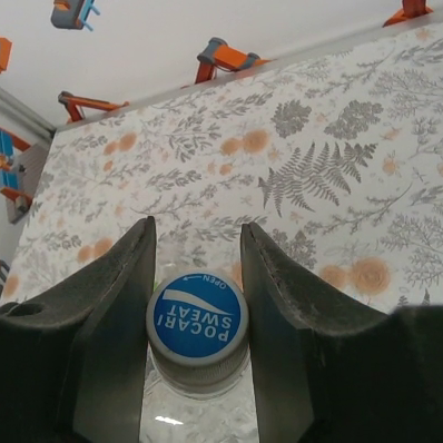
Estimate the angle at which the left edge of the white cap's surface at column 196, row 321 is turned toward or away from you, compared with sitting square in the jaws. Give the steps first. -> Normal (right, down, forward): (-0.06, -0.61, -0.79)
Line between the fingertips: (1.00, 0.00, 0.04)
Result: away by 5 deg
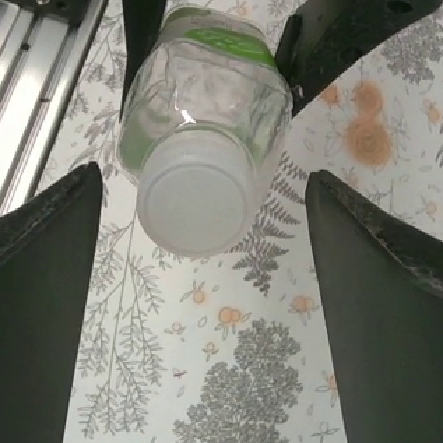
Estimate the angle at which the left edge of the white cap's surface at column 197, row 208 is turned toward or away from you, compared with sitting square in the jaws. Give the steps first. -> Normal (right, down, forward): (0.03, 0.48, -0.88)
Line between the fingertips: (1.00, 0.00, 0.02)
Result: toward by 1 deg
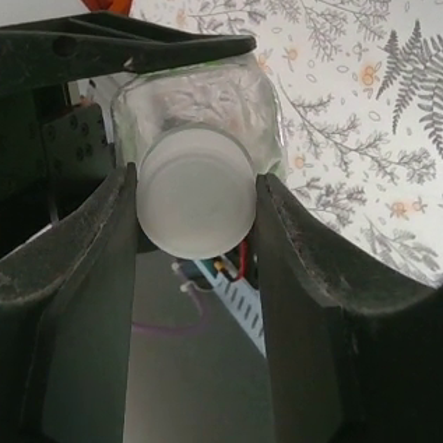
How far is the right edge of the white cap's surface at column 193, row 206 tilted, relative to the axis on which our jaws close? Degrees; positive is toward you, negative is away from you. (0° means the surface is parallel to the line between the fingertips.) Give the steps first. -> Normal (right, down, forward): (0.10, 0.41, -0.91)
Line between the fingertips: (1.00, 0.00, 0.03)
Result: -5
